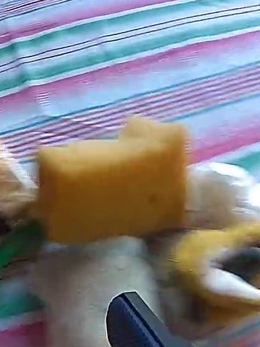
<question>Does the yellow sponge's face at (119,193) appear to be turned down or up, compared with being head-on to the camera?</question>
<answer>down</answer>
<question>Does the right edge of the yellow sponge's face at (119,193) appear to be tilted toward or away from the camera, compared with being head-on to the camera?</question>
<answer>away</answer>
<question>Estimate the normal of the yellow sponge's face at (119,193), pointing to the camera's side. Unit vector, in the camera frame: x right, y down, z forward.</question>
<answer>[0.49, 0.26, -0.83]</answer>
